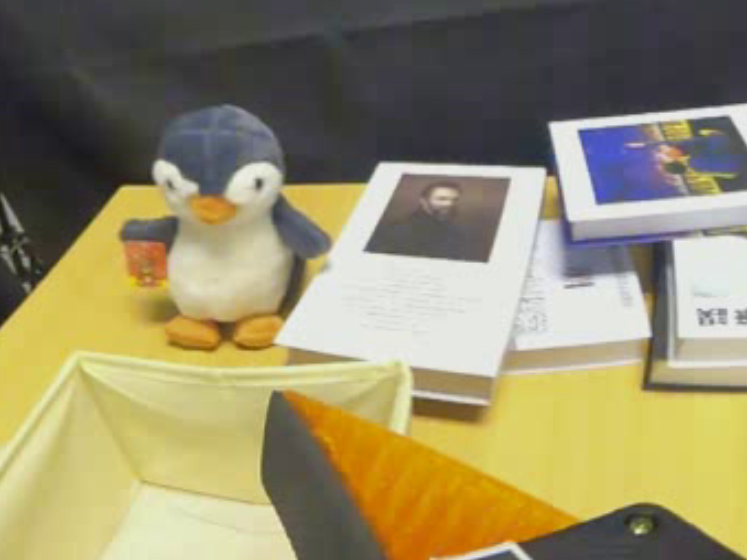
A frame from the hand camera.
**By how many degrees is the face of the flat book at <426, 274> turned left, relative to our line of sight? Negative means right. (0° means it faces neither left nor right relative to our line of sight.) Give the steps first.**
Normal (right, down, forward): [-0.11, -0.76, -0.64]
Result: 6

